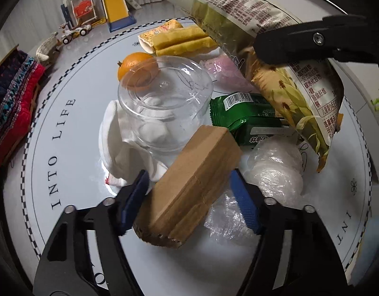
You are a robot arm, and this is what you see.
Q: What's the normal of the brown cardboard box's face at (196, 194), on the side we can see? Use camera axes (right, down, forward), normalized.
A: (0.59, 0.08, -0.80)
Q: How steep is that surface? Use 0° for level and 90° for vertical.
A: 44°
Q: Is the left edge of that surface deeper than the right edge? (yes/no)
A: no
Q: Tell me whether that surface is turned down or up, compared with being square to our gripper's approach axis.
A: up
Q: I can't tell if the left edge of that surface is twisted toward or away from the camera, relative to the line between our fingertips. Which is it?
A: toward
